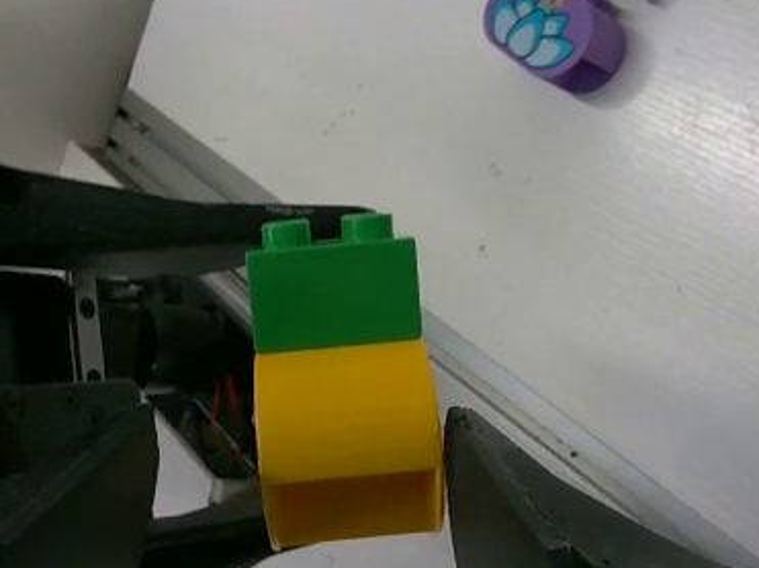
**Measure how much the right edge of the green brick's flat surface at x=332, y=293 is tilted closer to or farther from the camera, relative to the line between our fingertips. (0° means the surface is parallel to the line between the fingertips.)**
Farther by 2°.

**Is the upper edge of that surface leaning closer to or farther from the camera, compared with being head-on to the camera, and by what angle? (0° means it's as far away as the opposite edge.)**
Closer by 1°.

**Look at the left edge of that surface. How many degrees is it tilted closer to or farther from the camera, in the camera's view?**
Closer by 2°.

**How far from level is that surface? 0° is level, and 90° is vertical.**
48°.

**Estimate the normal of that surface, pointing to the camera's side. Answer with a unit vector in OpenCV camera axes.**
x=0.08, y=0.00, z=-1.00

